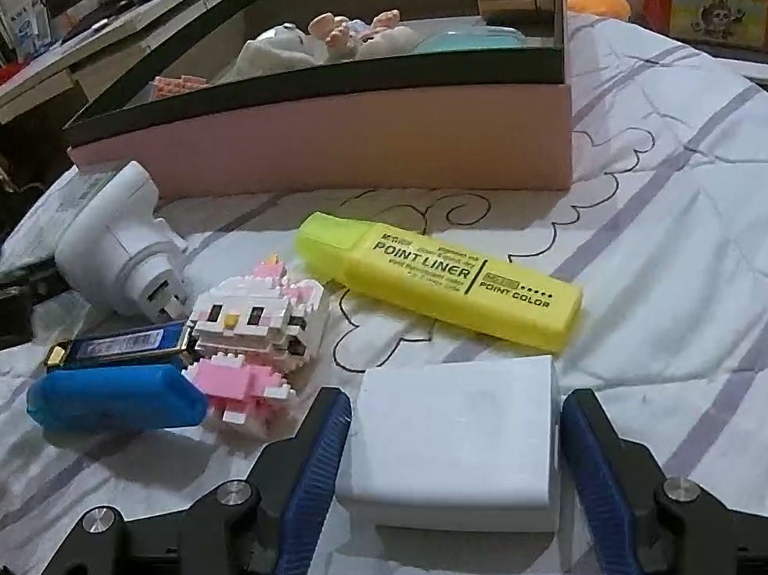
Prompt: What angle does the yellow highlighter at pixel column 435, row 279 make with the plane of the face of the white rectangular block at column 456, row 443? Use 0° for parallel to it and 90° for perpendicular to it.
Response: 6 degrees

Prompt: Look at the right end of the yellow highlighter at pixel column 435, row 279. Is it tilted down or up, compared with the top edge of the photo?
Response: Down

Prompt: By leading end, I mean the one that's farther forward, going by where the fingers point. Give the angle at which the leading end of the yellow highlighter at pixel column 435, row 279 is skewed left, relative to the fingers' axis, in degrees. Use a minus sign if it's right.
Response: 63

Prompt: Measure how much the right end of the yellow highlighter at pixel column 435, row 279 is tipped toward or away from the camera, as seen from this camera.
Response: 28 degrees toward

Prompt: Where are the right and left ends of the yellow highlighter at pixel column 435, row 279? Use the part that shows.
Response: column 574, row 323 and column 297, row 234

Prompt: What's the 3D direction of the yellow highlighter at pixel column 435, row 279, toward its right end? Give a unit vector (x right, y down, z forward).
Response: [0.81, 0.28, -0.51]

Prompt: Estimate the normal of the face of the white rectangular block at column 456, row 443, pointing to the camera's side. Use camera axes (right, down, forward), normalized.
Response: [-0.33, -0.66, -0.68]

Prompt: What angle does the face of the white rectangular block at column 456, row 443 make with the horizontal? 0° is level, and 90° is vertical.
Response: 5 degrees

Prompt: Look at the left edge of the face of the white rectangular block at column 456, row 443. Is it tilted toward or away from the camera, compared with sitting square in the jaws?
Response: Away

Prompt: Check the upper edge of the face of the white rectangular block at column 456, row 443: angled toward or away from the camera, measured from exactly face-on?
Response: Away

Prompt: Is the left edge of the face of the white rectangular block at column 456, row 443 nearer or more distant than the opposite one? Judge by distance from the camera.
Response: More distant

